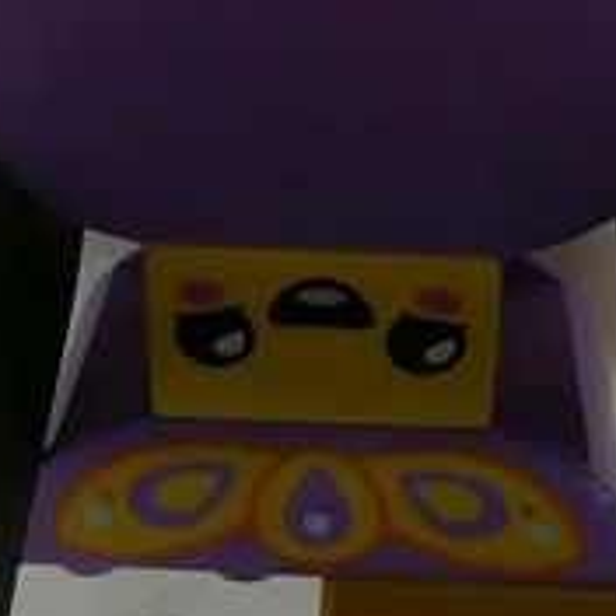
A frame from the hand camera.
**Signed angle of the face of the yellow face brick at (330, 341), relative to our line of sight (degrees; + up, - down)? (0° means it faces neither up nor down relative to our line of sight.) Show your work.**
Normal (right, down, forward): (-0.07, 0.59, -0.80)
Result: -38

